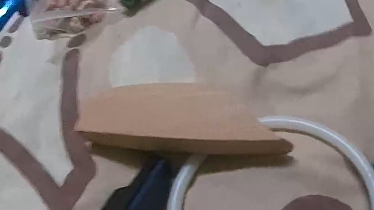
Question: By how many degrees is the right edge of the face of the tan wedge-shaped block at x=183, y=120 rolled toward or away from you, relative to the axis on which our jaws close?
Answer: 1° toward.

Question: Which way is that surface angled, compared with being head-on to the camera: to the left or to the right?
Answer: Left.

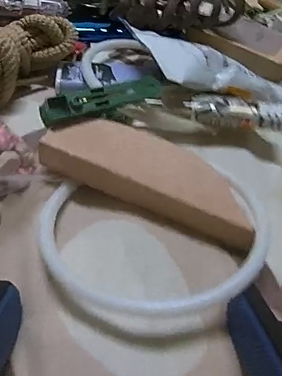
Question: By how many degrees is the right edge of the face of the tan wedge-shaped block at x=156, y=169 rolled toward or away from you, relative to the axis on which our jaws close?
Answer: 7° away.

